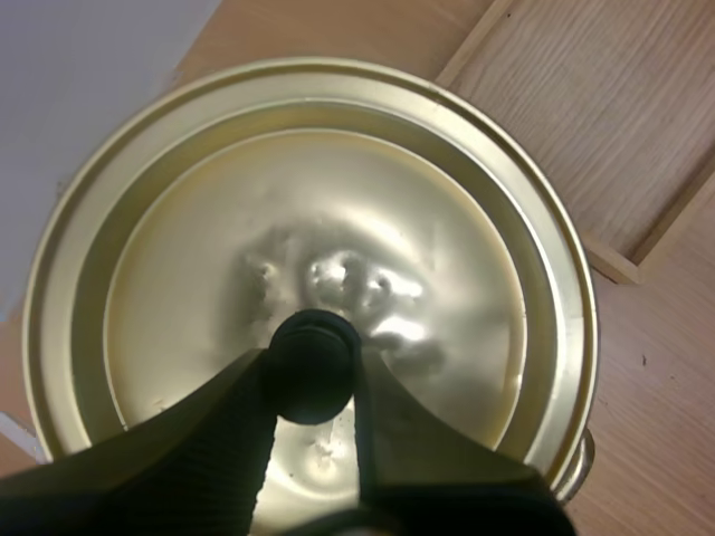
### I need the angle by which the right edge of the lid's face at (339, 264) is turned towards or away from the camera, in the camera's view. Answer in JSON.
{"direction": "towards", "degrees": 5}

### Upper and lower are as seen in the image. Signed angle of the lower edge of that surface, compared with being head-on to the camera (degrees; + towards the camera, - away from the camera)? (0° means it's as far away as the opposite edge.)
-2

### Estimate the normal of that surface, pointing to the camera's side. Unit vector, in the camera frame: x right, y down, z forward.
(-0.05, 0.04, -1.00)

